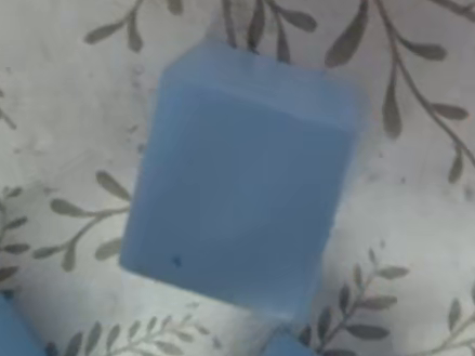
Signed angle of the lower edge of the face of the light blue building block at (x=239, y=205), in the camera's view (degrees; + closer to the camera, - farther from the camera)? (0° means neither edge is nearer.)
-20

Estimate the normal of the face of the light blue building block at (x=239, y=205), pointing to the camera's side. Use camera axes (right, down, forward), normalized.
[-0.15, 0.30, -0.94]

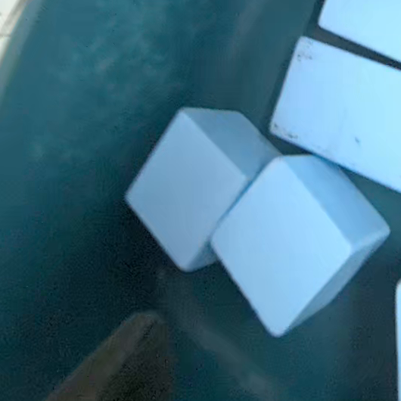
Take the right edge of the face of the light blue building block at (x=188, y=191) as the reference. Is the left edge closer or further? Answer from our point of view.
Further.

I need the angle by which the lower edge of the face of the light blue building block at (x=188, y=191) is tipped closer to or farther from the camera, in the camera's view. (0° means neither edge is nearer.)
Farther by 4°.

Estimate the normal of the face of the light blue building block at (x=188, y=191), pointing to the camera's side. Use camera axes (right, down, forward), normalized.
[-0.68, 0.06, -0.73]

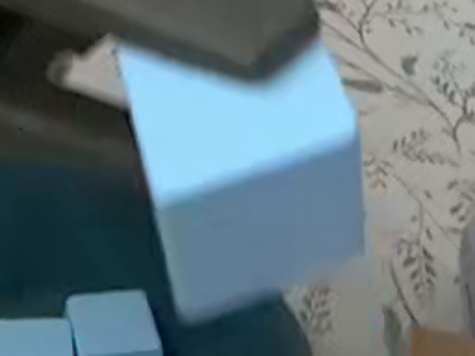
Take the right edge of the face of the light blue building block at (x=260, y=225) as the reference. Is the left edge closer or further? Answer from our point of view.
Closer.

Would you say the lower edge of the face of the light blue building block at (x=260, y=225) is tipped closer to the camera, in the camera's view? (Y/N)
N

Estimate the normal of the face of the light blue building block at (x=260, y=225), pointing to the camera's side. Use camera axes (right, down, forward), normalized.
[0.31, 0.70, -0.64]

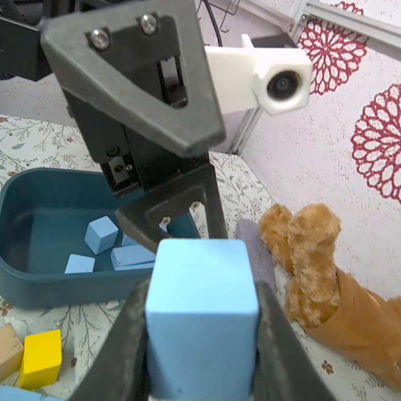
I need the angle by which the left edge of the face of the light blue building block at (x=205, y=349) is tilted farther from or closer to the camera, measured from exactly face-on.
Closer by 3°.

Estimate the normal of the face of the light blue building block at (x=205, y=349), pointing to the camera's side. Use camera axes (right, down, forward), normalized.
[0.03, 0.42, -0.91]

